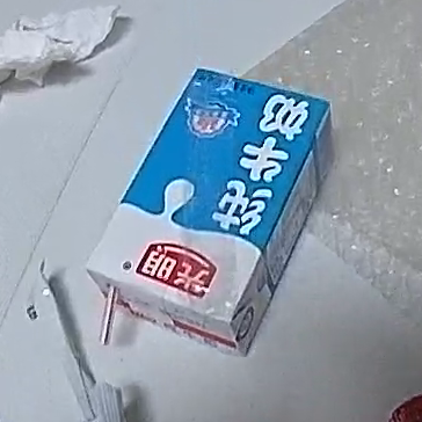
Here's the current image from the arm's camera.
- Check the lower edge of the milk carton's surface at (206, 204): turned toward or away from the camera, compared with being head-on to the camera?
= toward
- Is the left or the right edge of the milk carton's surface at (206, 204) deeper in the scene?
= left
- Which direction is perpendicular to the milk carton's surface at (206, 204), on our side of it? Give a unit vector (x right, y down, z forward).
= [-0.17, -0.49, -0.85]
